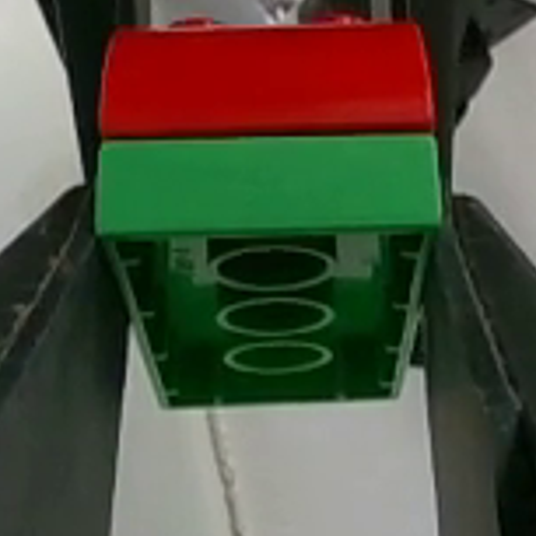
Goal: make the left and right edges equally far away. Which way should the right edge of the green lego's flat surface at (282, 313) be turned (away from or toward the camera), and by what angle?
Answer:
Turn it 4 deg toward the camera
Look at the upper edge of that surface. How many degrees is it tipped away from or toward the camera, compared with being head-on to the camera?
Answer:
65 deg toward
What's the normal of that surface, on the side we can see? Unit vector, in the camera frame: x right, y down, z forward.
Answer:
[0.02, 0.89, -0.45]
